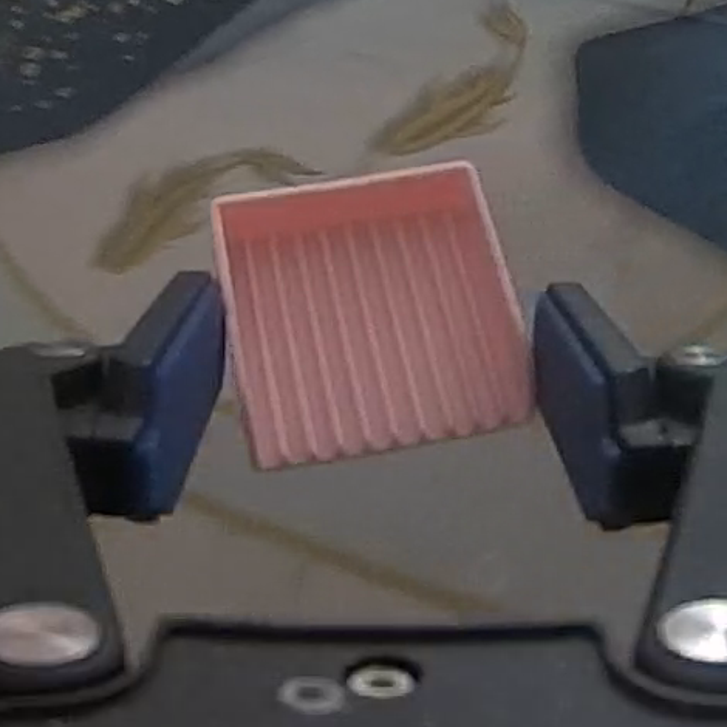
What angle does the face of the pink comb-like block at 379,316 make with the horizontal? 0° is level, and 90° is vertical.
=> 10°
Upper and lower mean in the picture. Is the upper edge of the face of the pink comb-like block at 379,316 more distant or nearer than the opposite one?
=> More distant
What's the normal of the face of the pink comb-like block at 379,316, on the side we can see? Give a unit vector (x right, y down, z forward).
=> x=-0.01, y=-0.36, z=-0.93
